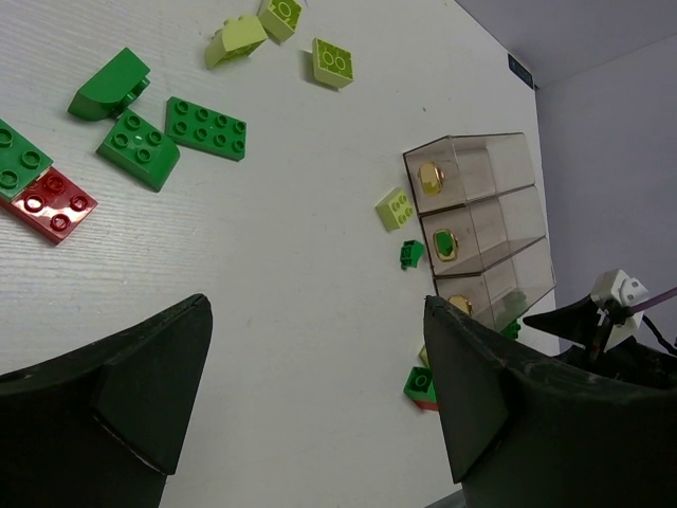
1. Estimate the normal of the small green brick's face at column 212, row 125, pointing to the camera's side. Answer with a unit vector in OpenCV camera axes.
x=0.67, y=-0.11, z=-0.74
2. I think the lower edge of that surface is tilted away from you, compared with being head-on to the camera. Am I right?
no
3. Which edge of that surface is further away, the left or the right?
right
